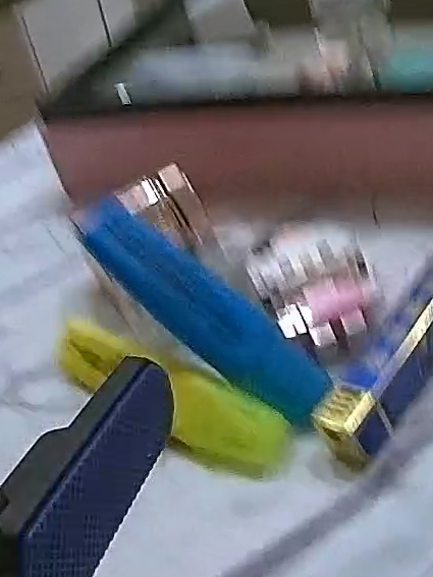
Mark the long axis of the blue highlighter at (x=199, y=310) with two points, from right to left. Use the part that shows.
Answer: (x=320, y=408) and (x=86, y=204)
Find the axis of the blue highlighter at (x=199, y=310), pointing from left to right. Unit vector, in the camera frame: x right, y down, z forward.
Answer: (0.76, 0.64, -0.15)
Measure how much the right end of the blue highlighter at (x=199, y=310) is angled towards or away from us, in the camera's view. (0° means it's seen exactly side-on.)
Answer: 9 degrees towards.
